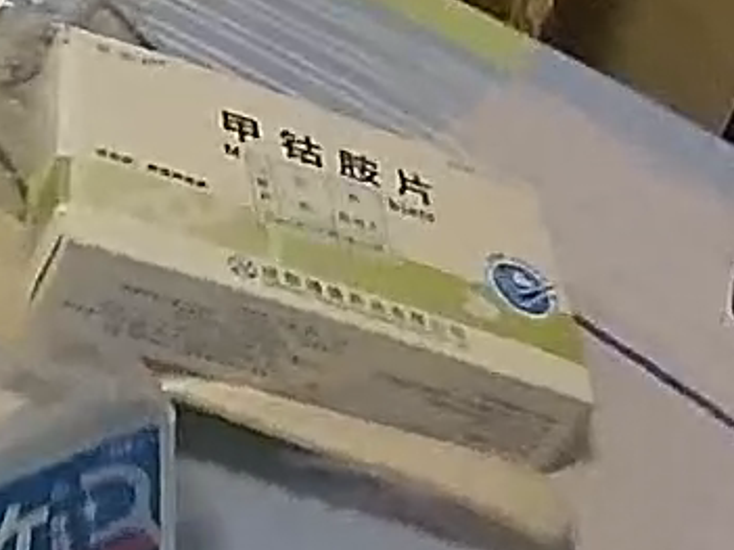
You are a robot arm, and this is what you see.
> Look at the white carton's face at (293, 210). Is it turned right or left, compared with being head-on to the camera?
Right
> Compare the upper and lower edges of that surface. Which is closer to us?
Lower
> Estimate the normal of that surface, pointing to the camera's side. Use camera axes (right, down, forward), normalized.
[0.47, -0.68, -0.56]
